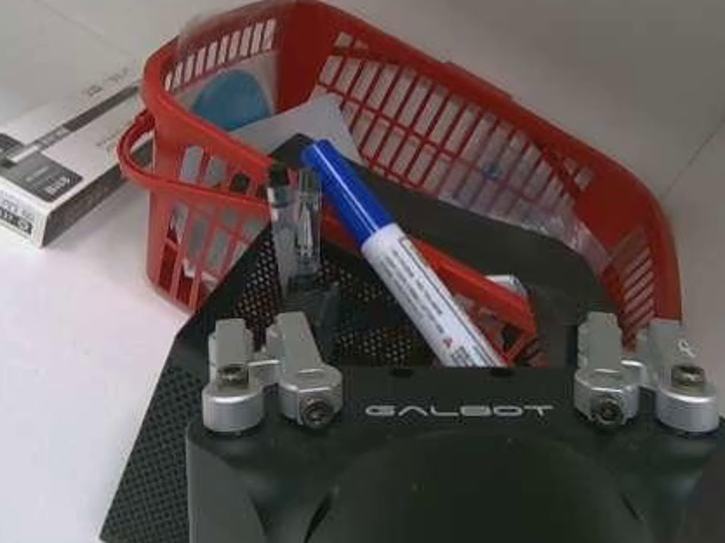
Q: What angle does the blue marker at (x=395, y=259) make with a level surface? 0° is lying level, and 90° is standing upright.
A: 8 deg
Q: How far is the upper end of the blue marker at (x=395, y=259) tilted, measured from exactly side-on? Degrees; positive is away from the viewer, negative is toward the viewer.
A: 15
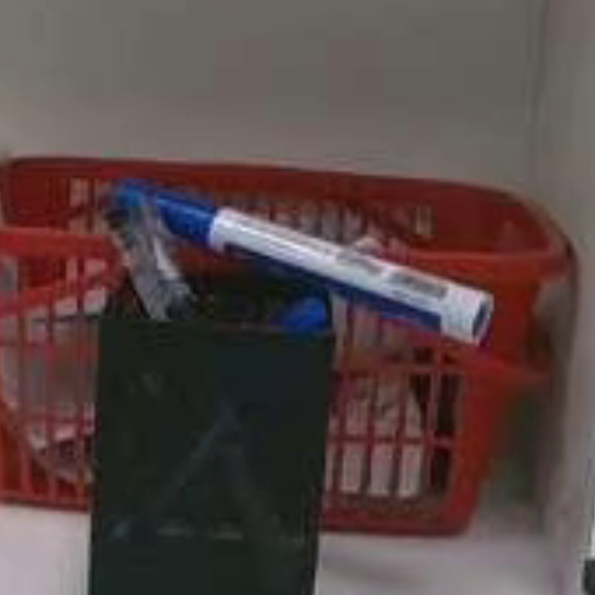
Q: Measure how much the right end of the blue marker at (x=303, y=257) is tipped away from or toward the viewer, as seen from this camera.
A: 23 deg toward the viewer
